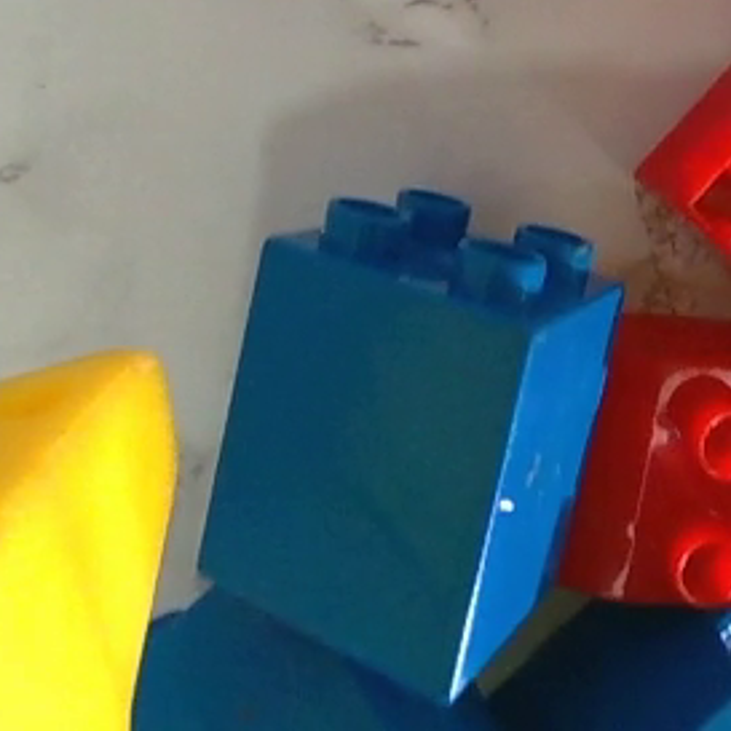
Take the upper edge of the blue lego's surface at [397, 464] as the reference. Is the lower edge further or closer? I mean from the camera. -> further
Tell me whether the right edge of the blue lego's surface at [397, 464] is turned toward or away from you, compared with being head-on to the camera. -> toward
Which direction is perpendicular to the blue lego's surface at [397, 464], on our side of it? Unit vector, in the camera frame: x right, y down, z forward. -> (-0.50, 0.20, -0.84)
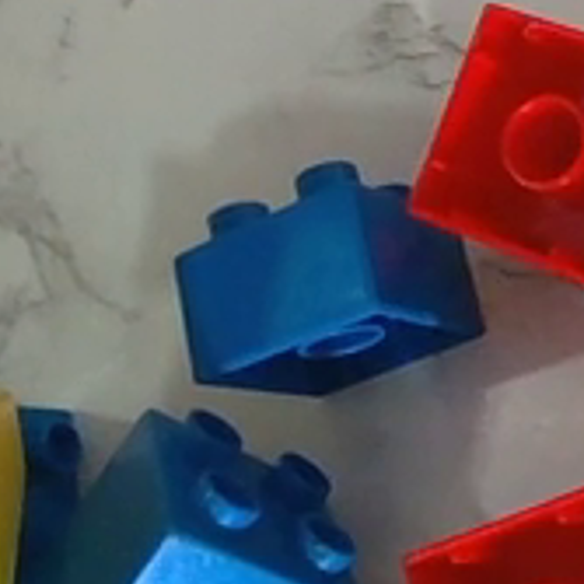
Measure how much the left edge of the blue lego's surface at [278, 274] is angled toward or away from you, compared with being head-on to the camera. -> away by 36 deg
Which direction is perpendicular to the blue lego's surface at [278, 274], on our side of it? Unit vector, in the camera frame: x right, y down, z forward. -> (-0.58, -0.14, -0.81)
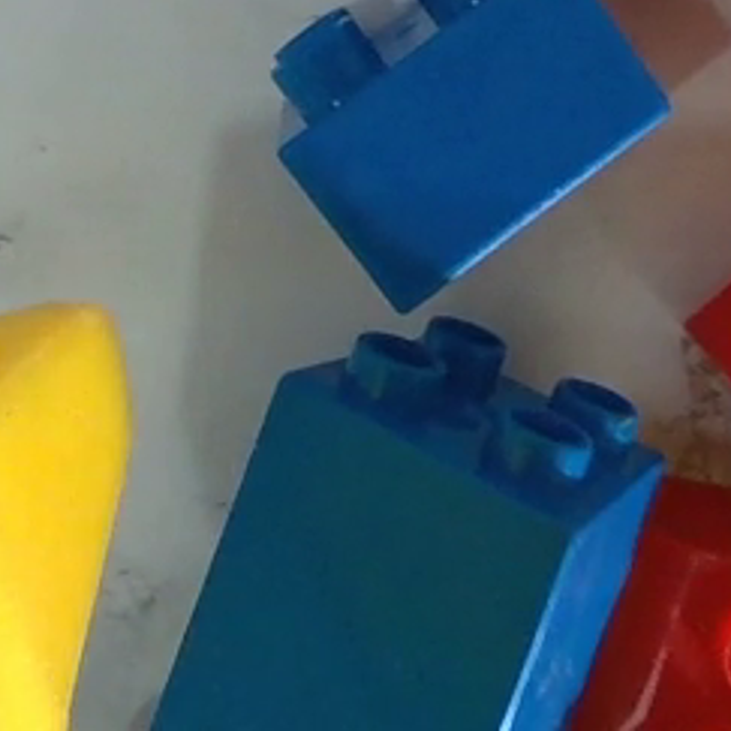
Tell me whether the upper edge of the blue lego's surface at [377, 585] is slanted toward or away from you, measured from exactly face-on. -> toward
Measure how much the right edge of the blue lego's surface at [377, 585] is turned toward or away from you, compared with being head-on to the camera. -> toward by 29 deg
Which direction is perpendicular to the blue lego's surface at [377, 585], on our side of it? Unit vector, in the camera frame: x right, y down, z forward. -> (-0.47, 0.12, -0.87)
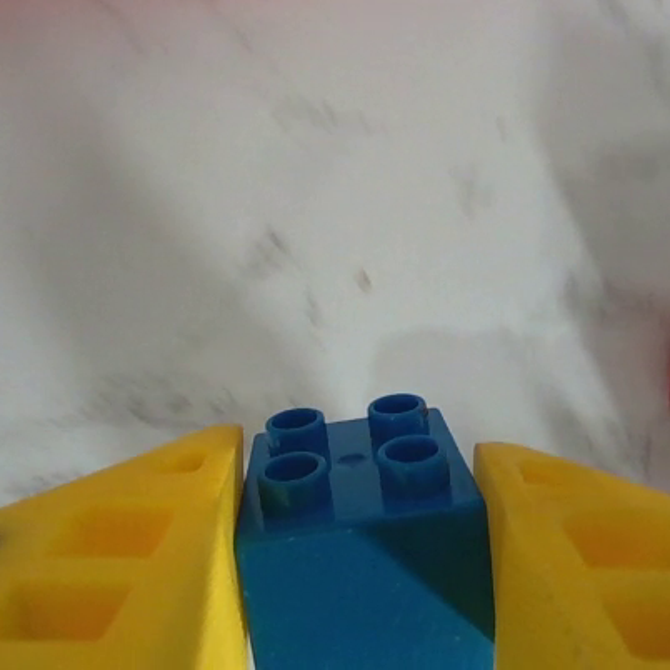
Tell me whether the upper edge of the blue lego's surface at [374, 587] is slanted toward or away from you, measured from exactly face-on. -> toward
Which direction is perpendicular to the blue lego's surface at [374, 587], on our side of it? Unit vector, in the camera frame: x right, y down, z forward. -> (0.04, 0.27, -0.96)
